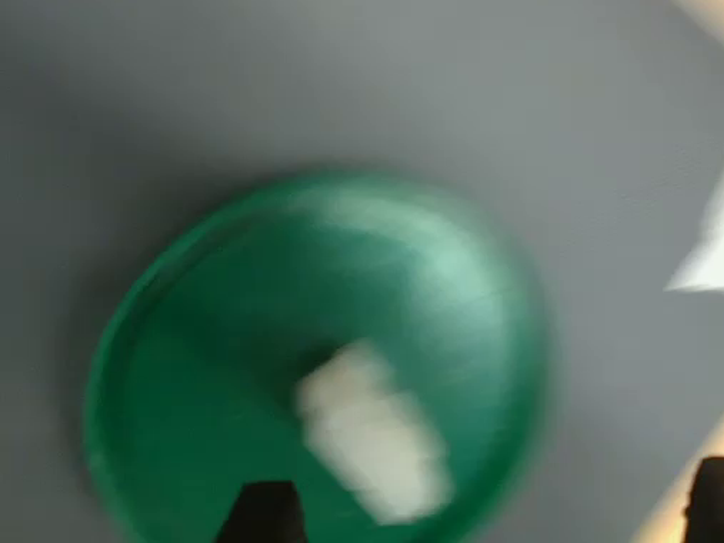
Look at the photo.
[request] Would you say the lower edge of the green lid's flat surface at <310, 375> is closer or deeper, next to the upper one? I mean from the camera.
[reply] Deeper
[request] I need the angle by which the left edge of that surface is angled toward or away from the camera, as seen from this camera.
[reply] Toward by 6 deg
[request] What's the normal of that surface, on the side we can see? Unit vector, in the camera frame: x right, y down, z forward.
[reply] x=0.15, y=0.31, z=-0.94
